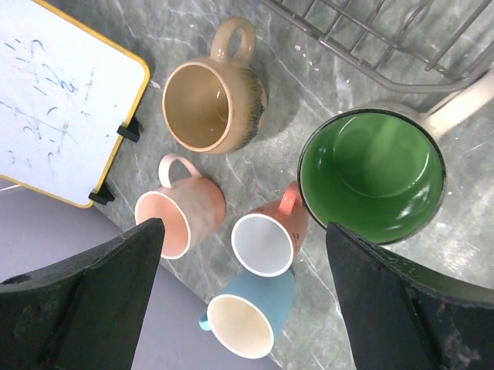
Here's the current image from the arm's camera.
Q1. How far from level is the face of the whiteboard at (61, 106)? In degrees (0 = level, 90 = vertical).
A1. 34 degrees

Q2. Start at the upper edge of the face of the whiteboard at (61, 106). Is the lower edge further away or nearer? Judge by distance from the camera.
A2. further away

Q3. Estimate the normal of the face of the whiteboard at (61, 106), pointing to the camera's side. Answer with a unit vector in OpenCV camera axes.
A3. [0.02, 0.62, -0.78]

